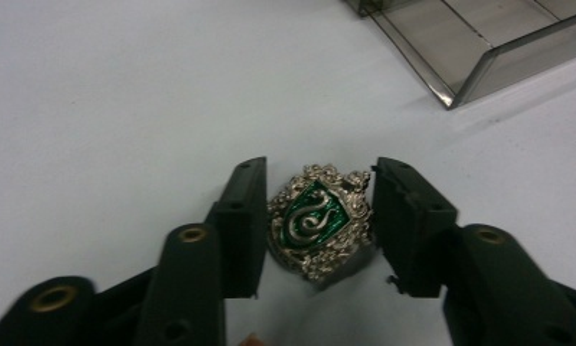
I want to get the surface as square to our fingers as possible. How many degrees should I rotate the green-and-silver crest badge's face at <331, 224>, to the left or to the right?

turn it right by 14 deg

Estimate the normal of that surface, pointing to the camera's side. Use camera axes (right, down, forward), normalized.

[-0.22, -0.26, -0.94]

